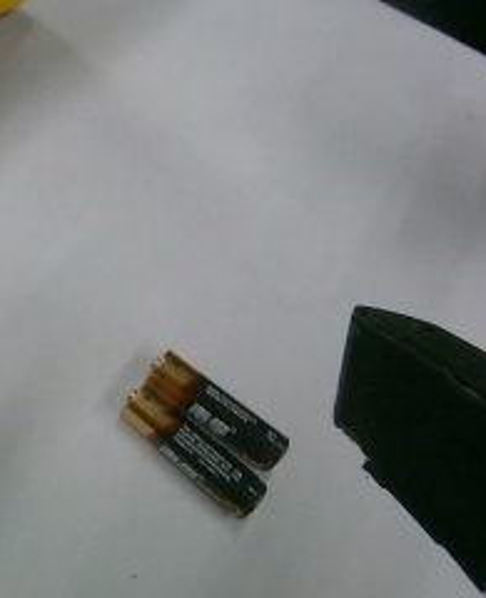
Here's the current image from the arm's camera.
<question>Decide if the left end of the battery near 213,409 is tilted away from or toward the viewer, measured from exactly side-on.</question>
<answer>Toward the viewer</answer>
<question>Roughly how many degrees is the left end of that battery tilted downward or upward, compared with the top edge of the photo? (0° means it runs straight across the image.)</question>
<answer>Upward by 36 deg</answer>
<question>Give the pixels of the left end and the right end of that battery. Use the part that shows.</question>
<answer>152,364 and 280,459</answer>
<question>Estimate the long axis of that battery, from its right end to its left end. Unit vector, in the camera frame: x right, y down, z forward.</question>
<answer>[-0.80, -0.59, -0.10]</answer>
